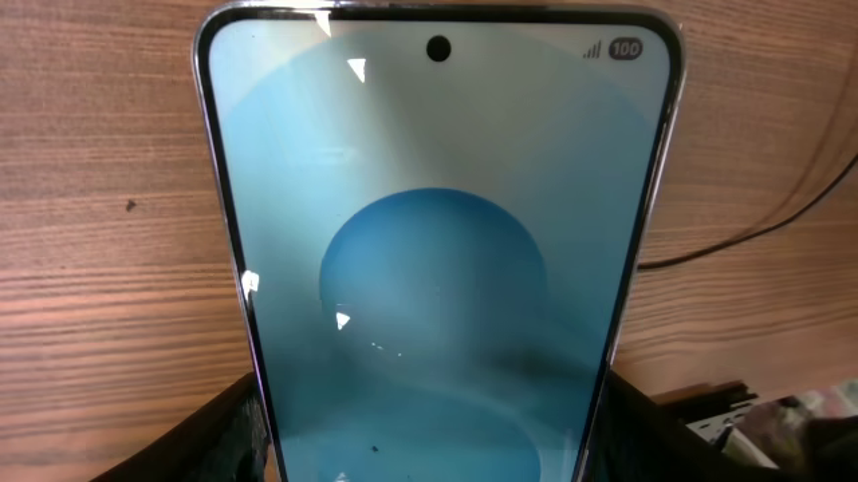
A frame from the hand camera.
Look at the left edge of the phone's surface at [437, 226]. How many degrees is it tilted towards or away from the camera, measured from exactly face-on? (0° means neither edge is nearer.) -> towards the camera by 2°
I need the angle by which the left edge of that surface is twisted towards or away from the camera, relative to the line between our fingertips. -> towards the camera by 2°
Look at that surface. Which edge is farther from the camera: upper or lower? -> the lower edge
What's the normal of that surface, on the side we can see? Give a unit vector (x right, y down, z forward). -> x=0.02, y=0.38, z=-0.92
